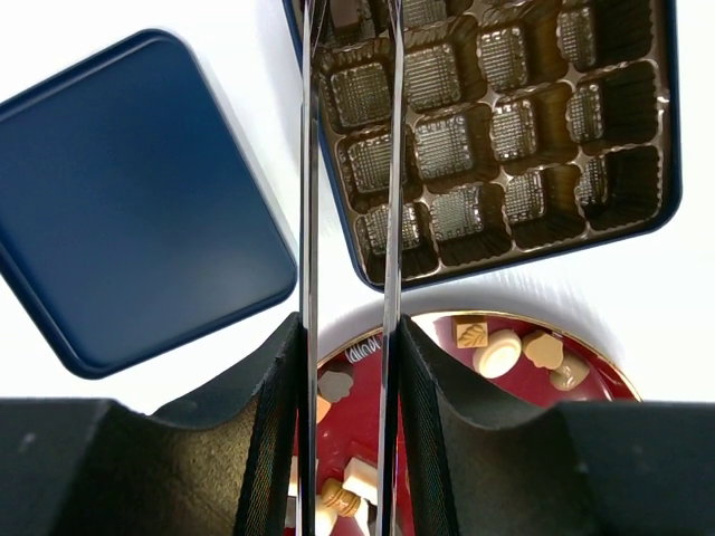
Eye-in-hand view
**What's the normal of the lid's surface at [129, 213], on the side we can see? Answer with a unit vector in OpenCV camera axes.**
(-0.01, 0.27, -0.96)

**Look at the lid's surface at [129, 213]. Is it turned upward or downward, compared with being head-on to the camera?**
down

